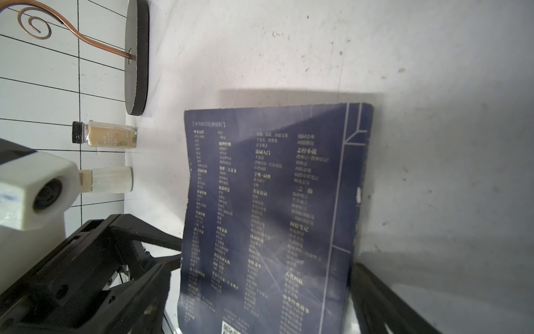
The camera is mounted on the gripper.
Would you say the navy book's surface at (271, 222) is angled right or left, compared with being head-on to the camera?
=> left
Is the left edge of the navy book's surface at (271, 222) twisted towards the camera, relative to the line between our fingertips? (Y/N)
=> N
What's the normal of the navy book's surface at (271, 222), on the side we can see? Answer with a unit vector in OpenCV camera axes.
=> (-0.52, 0.02, -0.86)
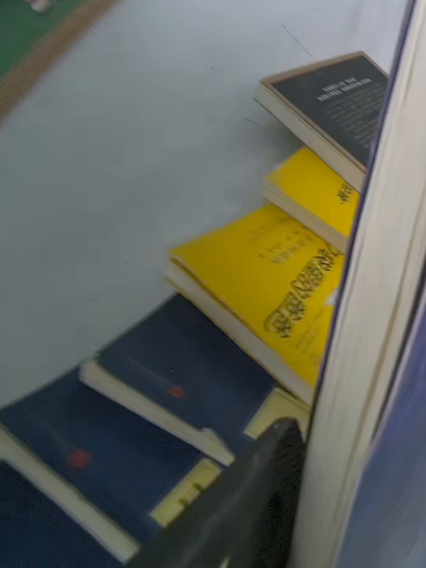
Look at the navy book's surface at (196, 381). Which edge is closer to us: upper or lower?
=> the lower edge
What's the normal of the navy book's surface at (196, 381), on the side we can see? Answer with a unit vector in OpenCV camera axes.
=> (0.25, -0.49, -0.84)
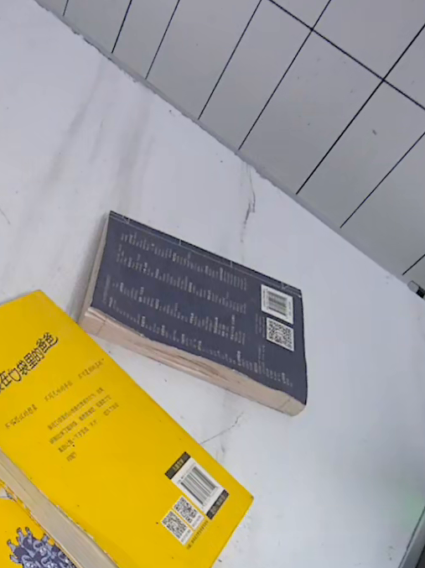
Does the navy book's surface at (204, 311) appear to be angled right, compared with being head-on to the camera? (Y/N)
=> Y
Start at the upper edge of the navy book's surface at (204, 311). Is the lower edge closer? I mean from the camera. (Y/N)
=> Y
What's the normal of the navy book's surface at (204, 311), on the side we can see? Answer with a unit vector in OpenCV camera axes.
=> (0.50, -0.67, -0.55)
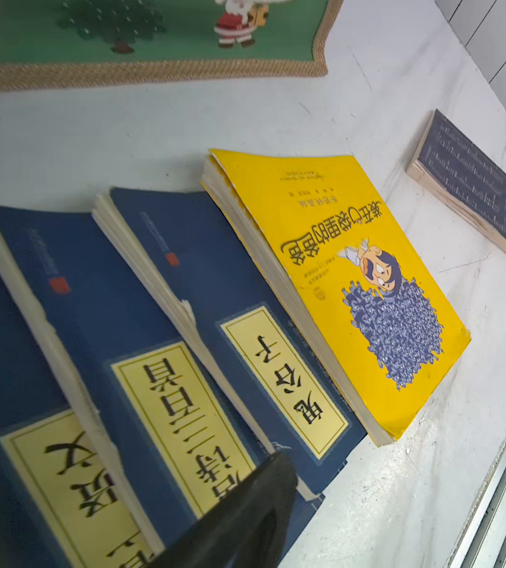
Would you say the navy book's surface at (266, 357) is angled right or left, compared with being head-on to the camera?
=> right
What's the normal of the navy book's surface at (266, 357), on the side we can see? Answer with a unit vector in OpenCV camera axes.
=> (0.38, -0.46, -0.80)
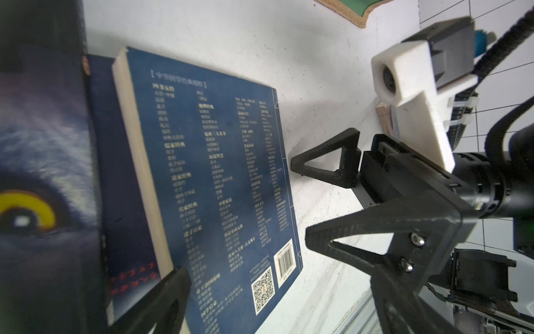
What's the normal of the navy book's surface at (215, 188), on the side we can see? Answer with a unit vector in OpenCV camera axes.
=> (0.73, -0.07, -0.68)
